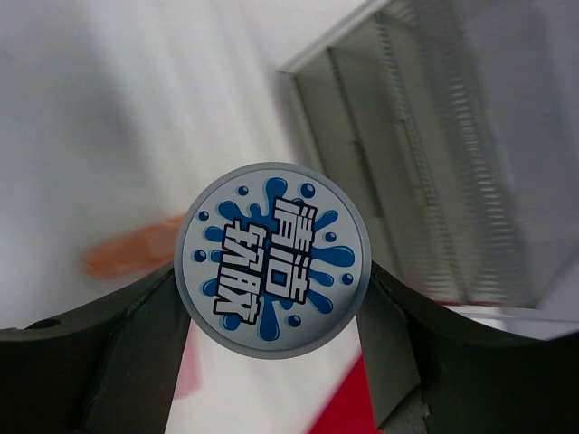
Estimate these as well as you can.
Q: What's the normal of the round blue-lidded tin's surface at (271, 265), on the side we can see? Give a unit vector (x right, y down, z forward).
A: x=0.10, y=-0.18, z=-0.98
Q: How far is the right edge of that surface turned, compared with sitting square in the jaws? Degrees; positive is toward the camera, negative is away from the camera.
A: -6
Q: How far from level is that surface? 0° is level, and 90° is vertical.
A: 33 degrees
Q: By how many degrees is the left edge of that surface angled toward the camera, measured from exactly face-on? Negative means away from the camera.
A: 3
